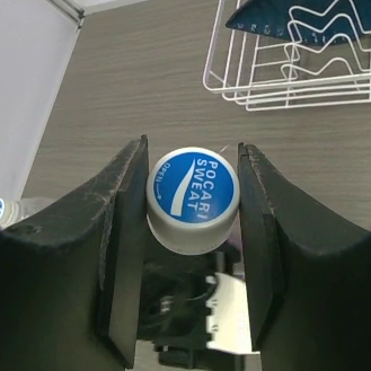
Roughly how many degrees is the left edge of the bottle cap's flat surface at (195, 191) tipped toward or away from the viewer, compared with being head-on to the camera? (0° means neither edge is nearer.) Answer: 8° toward.
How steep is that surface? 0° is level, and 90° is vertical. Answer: 40°.
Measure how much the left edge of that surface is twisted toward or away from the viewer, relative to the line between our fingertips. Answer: 8° toward.
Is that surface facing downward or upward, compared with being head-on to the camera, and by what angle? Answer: 28° up.
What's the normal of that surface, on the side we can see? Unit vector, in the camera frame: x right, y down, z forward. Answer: x=0.11, y=-0.48, z=-0.87
